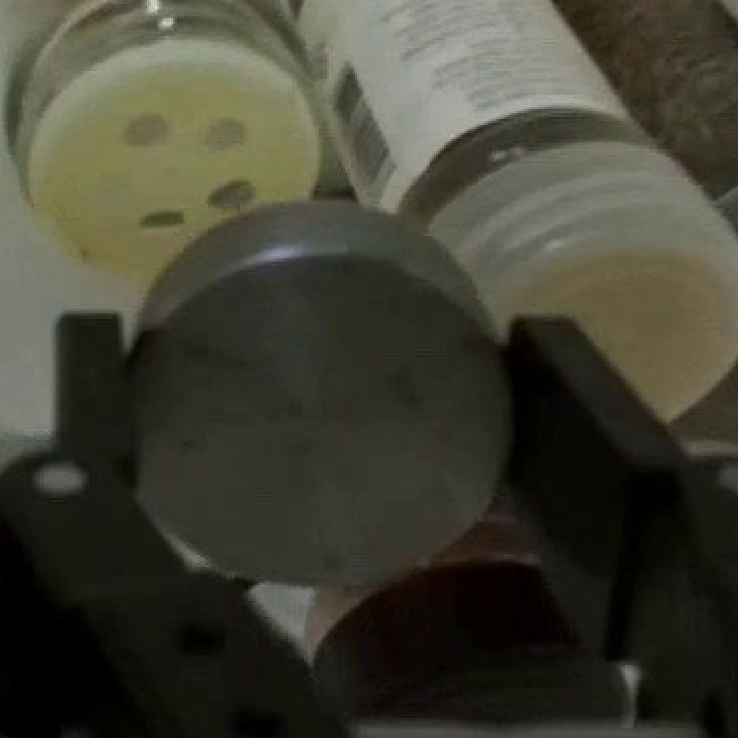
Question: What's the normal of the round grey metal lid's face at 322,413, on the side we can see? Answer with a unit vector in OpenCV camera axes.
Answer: (0.23, 0.41, -0.88)

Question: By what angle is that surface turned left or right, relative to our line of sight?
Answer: 13 deg right

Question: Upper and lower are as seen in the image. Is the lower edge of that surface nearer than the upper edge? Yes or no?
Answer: No

